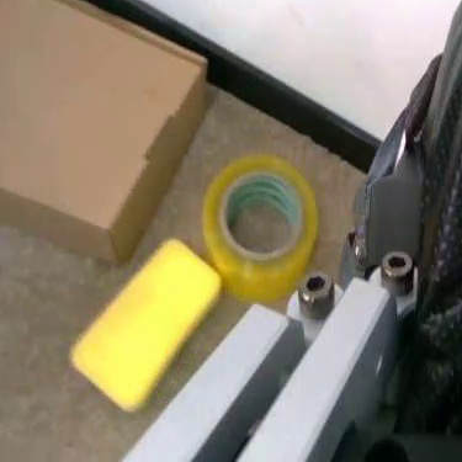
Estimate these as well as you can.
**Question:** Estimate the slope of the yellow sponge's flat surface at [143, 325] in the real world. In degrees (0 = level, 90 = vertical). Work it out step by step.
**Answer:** Normal (right, down, forward): x=0.01, y=-0.53, z=-0.85
Up: x=-0.48, y=0.75, z=-0.46
Result: 89°

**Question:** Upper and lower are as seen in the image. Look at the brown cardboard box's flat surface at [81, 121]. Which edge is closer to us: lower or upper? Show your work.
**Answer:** Normal (right, down, forward): x=0.07, y=-0.48, z=-0.87
Result: Lower

